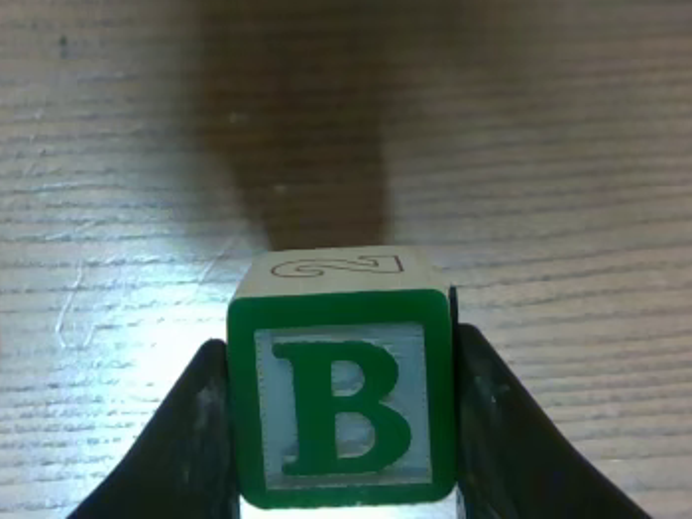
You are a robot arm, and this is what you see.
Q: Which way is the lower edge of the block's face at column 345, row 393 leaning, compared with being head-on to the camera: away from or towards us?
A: away from us
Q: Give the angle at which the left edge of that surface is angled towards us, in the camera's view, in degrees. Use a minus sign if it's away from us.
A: 2
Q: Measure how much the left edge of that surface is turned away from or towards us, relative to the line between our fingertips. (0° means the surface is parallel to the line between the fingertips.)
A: 0°
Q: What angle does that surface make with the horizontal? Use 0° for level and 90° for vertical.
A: 7°
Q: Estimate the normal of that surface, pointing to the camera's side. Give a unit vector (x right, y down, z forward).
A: (0.03, 0.18, -0.98)
